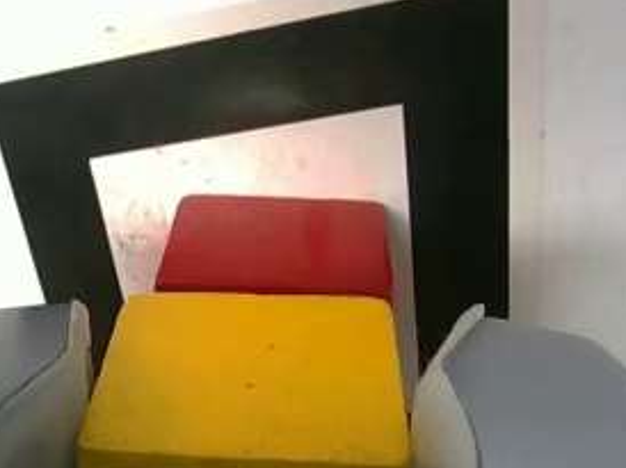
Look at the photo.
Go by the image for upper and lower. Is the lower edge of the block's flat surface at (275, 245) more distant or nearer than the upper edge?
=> nearer
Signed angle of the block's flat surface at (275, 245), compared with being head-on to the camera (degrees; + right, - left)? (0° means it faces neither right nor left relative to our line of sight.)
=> 6
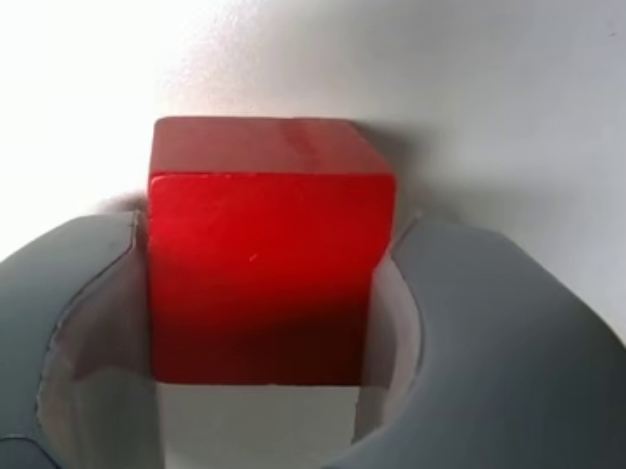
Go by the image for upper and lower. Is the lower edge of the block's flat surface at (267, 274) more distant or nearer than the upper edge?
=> more distant
